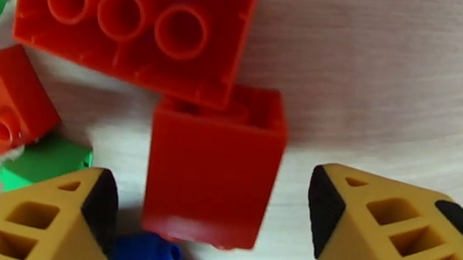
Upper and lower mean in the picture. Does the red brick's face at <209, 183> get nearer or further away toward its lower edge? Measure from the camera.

further away

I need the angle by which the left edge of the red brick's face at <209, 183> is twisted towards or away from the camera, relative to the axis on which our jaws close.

7 deg away

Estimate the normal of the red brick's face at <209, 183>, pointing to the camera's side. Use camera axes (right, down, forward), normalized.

x=-0.07, y=0.40, z=-0.91

